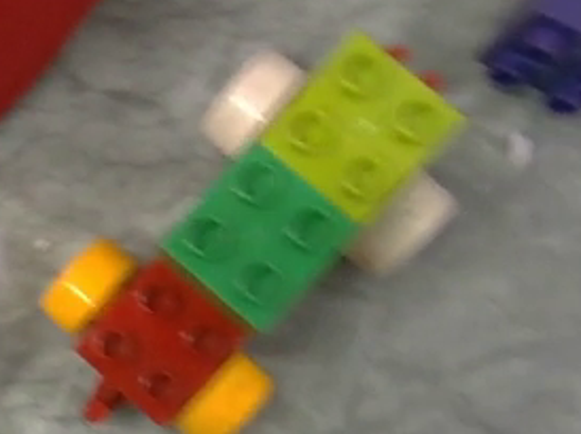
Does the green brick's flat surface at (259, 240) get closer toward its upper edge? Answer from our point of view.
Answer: no
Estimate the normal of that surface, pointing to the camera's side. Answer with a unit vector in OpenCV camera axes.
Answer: x=0.06, y=-0.19, z=-0.98
